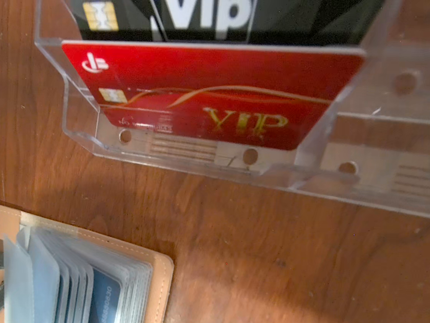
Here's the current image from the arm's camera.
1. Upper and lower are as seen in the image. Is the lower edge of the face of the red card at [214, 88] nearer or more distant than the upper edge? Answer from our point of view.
More distant
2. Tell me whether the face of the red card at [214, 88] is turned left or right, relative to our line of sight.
Left
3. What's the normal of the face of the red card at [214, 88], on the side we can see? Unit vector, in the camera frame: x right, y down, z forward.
[-0.18, 0.92, -0.33]
